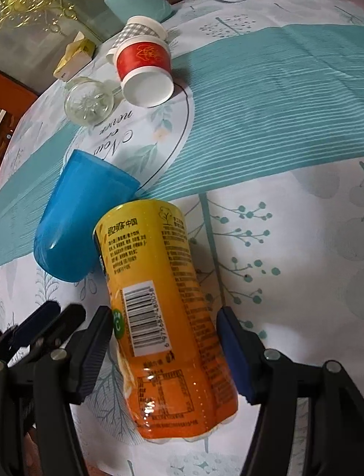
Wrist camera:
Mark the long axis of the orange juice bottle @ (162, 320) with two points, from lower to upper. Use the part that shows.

(192, 437) and (136, 201)

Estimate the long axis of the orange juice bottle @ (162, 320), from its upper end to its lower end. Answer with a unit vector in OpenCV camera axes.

[0.26, 0.87, -0.43]

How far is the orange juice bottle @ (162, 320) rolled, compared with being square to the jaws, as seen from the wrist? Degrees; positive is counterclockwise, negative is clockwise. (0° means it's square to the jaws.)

17

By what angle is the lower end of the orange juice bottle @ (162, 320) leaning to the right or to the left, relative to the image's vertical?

right by 13 degrees

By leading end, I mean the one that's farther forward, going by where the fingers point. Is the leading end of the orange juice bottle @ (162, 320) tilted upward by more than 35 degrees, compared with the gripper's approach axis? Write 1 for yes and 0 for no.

1

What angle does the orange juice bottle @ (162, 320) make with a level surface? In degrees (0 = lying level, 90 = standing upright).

3 degrees

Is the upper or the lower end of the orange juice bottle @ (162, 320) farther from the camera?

upper

